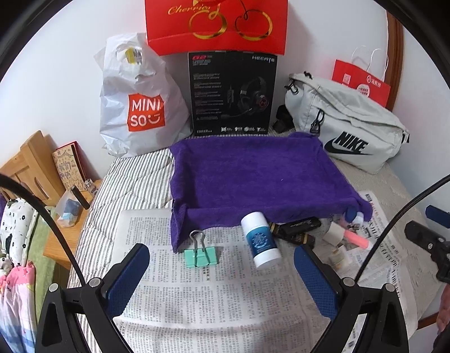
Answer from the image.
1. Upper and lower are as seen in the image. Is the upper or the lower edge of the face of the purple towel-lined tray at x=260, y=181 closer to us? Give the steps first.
Normal (right, down, forward): [0.00, -0.73, -0.68]
Result: Lower
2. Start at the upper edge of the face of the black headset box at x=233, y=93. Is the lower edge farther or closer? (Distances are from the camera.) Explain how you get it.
Normal (right, down, forward): [0.10, 0.67, -0.73]
Result: Farther
